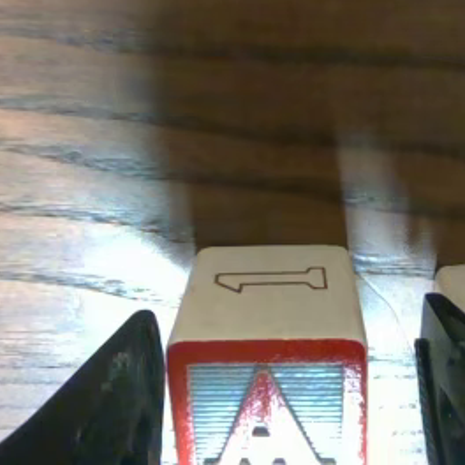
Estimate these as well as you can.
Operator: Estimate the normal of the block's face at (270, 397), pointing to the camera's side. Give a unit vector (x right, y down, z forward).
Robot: [-0.10, 0.32, -0.94]
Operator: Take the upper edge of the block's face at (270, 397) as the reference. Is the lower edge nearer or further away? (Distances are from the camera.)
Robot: further away
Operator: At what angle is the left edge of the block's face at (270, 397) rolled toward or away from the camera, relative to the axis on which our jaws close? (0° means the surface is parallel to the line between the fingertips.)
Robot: 1° away from the camera
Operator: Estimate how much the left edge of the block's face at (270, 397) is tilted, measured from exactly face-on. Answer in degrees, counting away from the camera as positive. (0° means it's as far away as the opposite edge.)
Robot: 2
